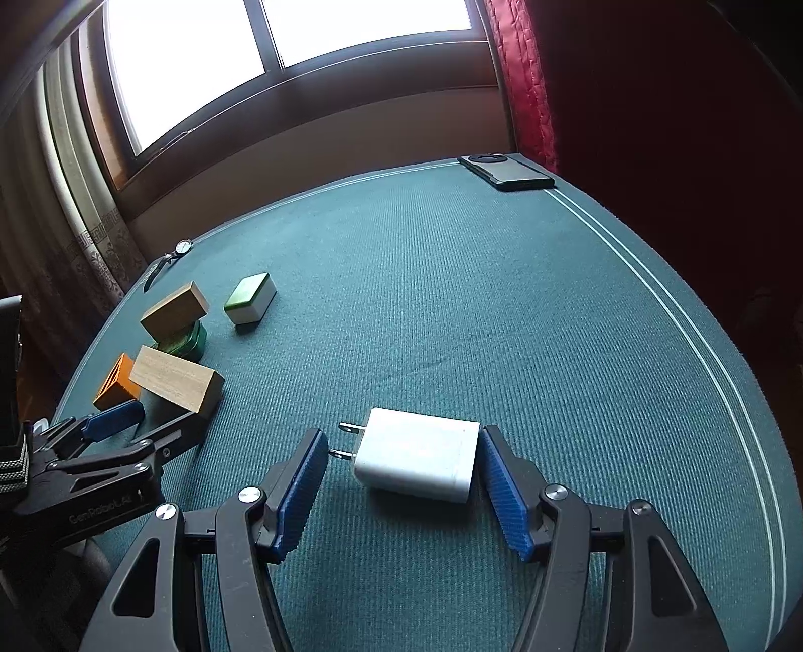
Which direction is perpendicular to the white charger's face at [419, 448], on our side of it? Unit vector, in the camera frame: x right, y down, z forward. [-0.13, -0.66, -0.74]
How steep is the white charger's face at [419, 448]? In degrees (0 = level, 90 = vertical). 6°
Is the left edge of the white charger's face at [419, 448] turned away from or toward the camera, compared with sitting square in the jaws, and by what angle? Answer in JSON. {"direction": "away", "degrees": 7}
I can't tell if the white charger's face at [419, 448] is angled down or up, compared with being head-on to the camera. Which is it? Up
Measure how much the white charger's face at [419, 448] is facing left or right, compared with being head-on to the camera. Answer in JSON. {"direction": "left", "degrees": 5}
